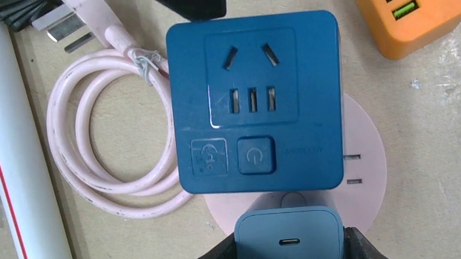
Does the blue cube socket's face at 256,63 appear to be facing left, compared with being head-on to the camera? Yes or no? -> Yes
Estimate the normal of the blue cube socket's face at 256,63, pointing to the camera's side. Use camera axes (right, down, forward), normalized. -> (-0.34, -0.03, -0.94)
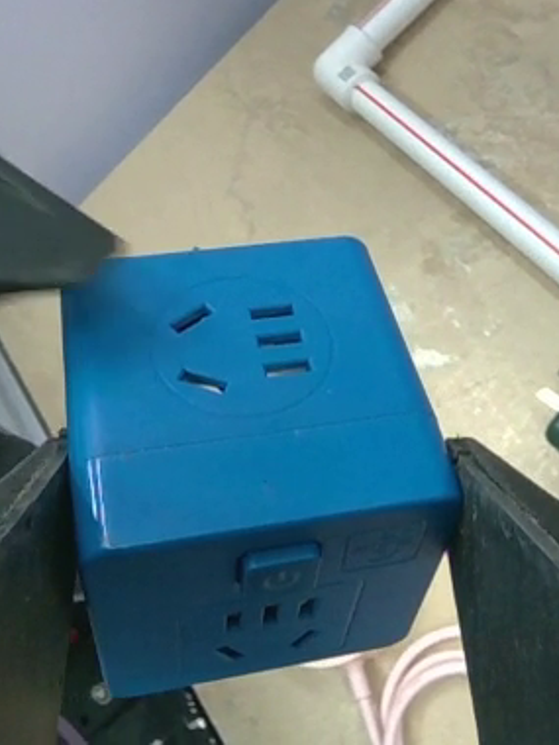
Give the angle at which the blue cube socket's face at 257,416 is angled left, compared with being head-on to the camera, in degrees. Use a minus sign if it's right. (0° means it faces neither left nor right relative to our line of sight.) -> -1
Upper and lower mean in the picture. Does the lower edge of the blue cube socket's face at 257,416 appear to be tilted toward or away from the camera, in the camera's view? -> Toward
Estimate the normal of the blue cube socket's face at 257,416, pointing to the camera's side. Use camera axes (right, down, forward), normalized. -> (0.04, -0.61, -0.79)
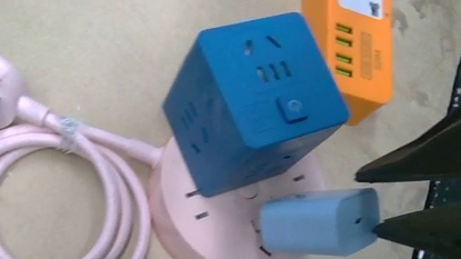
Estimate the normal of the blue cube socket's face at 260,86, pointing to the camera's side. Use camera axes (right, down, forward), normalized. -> (0.37, -0.43, -0.82)
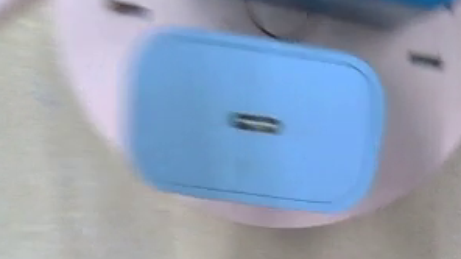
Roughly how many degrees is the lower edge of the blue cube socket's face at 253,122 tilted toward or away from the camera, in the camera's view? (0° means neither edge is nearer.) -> Away by 6°
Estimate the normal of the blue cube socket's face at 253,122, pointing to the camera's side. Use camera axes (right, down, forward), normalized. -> (-0.12, 0.11, -0.99)
